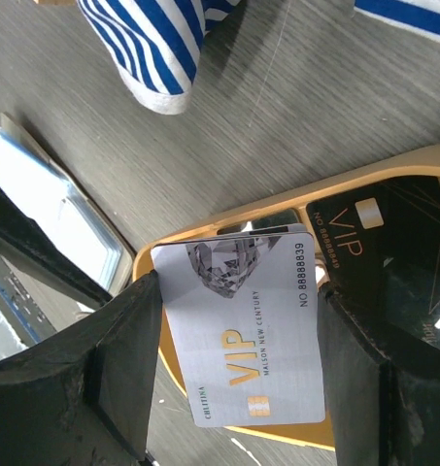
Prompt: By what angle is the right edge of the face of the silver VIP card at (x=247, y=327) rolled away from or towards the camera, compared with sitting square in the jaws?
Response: towards by 3 deg

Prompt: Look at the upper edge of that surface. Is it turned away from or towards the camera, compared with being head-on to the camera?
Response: towards

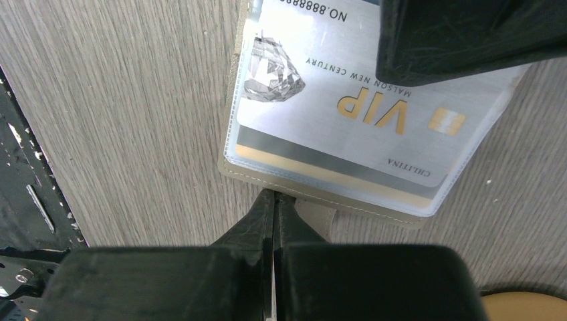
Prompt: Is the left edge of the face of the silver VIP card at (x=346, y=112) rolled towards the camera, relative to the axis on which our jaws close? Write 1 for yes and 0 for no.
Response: 0

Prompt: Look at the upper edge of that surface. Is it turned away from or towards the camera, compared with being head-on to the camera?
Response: towards

